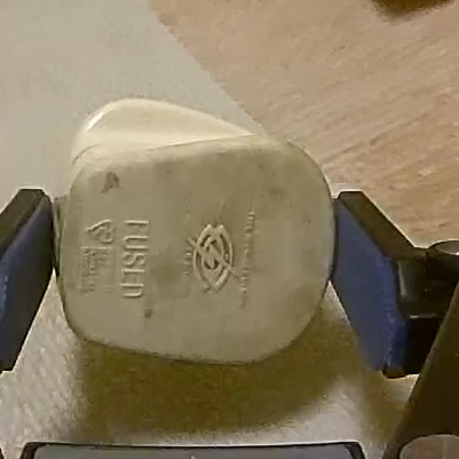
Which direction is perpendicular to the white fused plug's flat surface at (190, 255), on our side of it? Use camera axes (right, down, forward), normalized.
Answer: [0.10, 0.32, -0.94]
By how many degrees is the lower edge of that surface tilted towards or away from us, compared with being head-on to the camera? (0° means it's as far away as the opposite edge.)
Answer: away from us by 20°
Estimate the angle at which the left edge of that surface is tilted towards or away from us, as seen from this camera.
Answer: towards us by 4°
